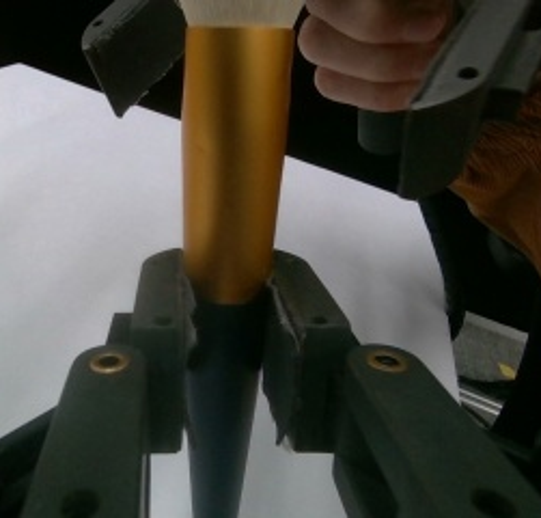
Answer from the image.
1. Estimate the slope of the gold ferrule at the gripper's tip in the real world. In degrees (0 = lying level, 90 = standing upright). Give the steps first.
Ends: lower (229, 303); upper (246, 26)
Axis, upper to lower (right, down, forward): [-0.09, 0.91, 0.41]
Up: [0.32, -0.79, -0.53]
Result: 73°
